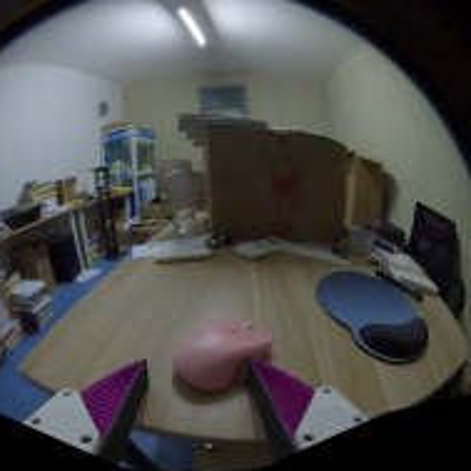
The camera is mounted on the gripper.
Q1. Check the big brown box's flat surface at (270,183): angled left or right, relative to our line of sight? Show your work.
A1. Normal (right, down, forward): [0.10, 0.27, -0.96]
Result: Right.

